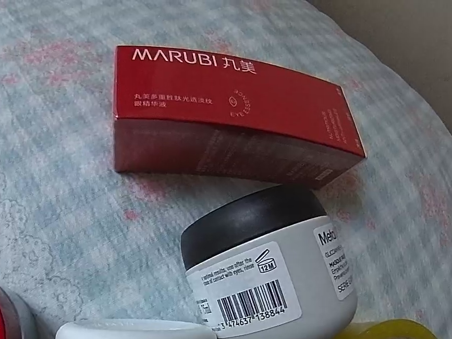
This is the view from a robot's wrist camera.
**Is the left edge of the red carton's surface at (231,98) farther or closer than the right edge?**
Closer

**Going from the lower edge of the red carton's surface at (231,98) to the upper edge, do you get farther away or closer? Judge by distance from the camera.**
Farther away

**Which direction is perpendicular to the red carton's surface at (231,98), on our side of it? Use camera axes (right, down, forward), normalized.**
(0.31, -0.43, -0.85)

